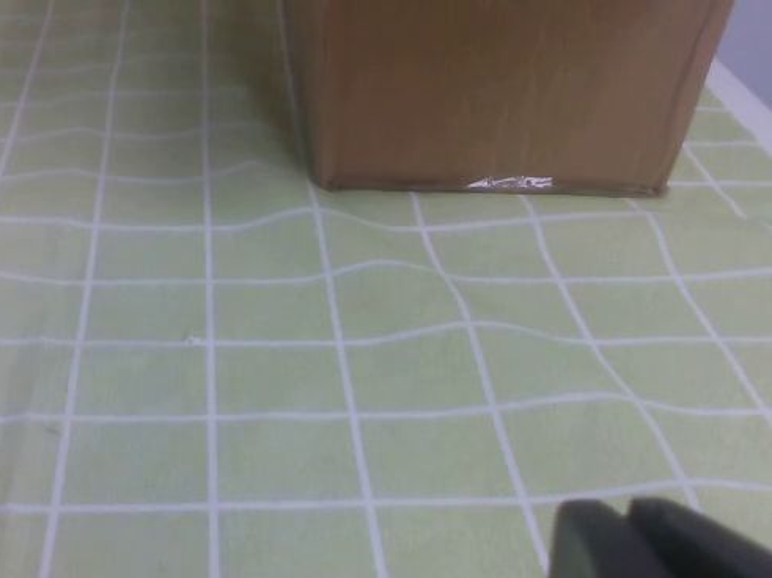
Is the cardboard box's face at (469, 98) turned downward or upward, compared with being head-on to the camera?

down

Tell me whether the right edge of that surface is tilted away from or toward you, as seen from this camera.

away

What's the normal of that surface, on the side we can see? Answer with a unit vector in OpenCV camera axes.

[0.11, 0.57, -0.81]

